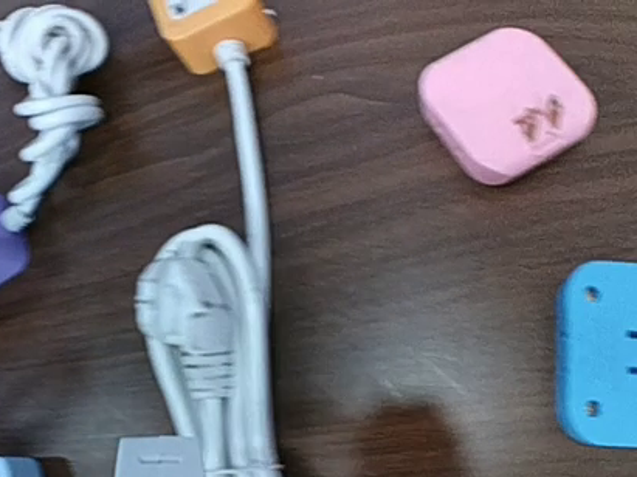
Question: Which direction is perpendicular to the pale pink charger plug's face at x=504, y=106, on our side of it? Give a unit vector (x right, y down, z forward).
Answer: [-0.22, -0.31, -0.92]

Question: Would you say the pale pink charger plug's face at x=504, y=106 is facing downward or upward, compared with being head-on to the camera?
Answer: upward

